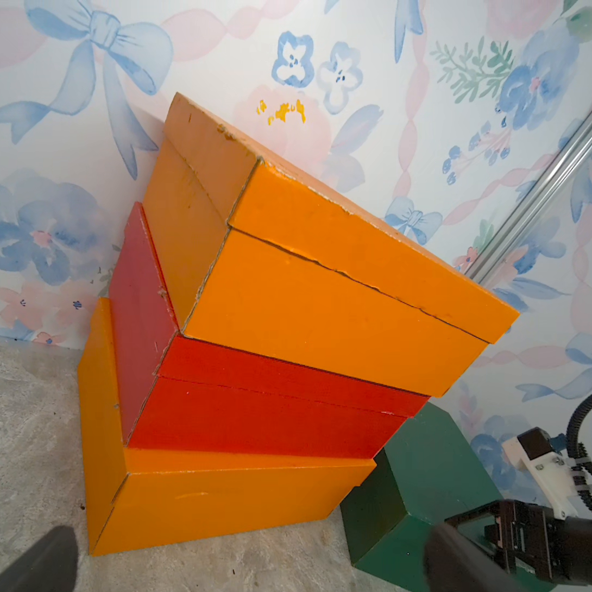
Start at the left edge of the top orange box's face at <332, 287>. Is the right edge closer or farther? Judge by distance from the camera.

Farther

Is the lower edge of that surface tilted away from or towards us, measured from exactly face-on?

Away

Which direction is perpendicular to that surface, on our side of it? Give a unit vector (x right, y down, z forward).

(0.39, 0.56, -0.73)

